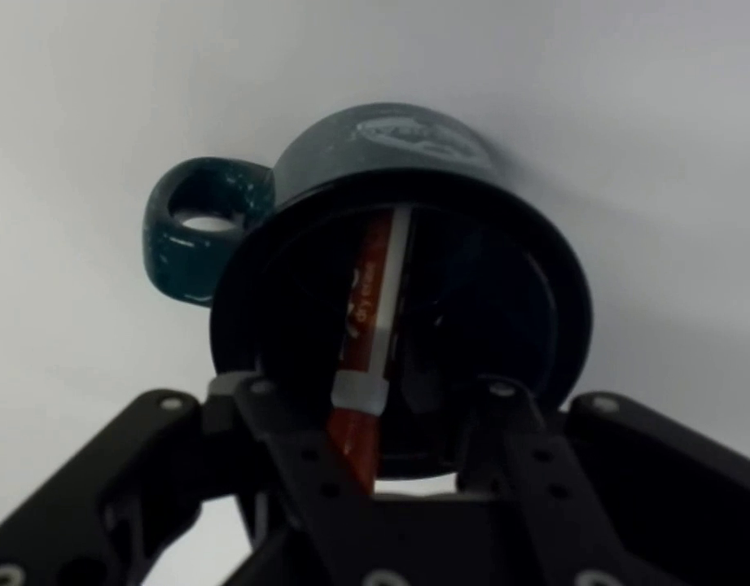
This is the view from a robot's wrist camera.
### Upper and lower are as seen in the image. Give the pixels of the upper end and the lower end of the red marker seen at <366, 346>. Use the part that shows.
<388, 207> and <344, 488>

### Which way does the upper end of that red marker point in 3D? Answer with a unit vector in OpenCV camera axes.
(0.15, -0.95, 0.27)

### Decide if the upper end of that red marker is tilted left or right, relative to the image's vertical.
Right

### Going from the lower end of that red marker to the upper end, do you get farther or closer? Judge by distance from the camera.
Farther

